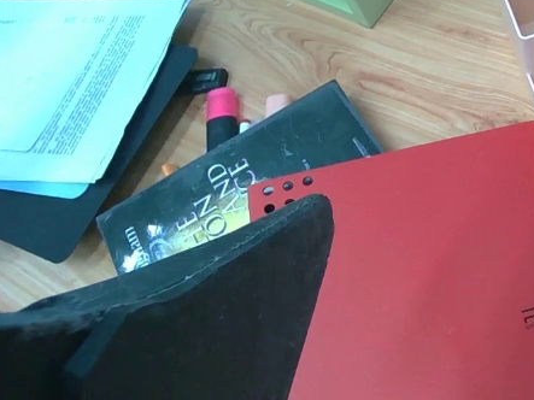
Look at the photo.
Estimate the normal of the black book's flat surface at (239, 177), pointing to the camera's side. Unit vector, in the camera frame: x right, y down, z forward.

[-0.42, -0.33, -0.85]

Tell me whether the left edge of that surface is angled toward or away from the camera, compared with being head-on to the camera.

away

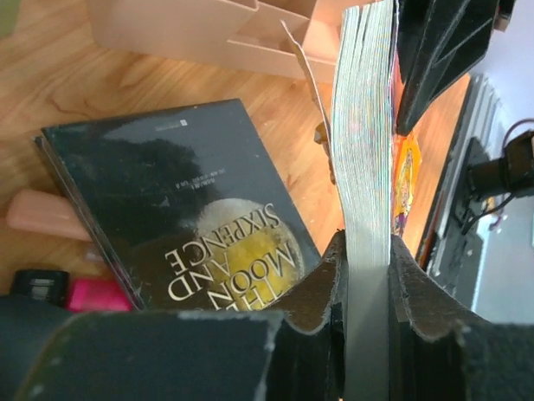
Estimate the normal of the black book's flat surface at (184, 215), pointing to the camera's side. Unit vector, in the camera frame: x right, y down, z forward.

[0.57, -0.31, -0.76]

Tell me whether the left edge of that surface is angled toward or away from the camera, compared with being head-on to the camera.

toward

